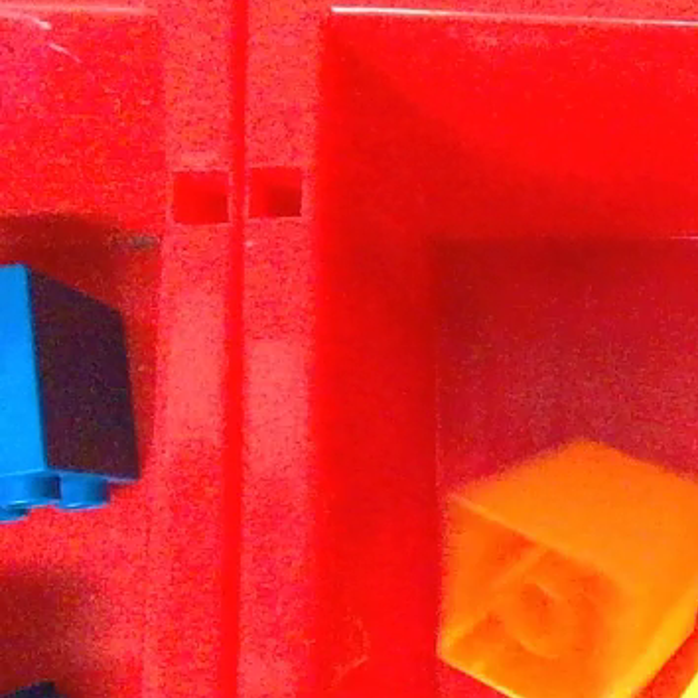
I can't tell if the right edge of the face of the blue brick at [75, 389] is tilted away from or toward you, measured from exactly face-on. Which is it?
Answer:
Away.
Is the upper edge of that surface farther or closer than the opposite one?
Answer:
Farther.
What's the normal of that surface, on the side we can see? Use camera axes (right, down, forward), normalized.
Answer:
[0.96, -0.16, -0.25]
